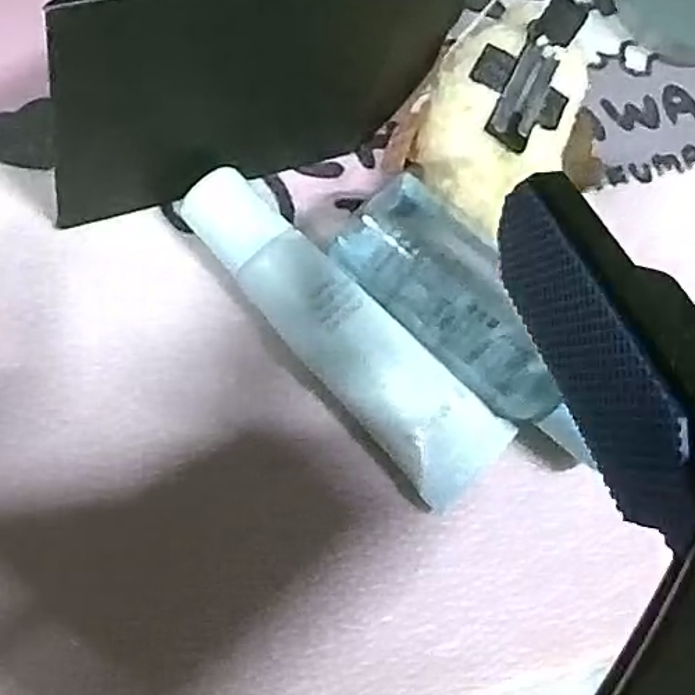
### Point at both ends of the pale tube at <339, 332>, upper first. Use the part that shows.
<202, 179> and <478, 479>

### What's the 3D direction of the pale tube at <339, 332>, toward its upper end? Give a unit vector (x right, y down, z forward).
[-0.67, -0.75, 0.01]

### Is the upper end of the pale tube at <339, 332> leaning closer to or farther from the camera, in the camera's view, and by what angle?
Farther by 2 deg

